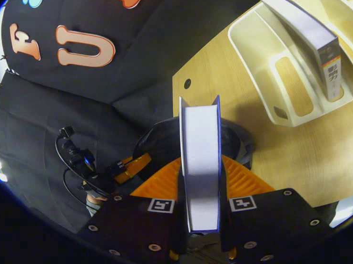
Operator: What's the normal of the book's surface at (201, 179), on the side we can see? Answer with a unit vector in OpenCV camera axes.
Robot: (-0.15, -0.04, -0.99)
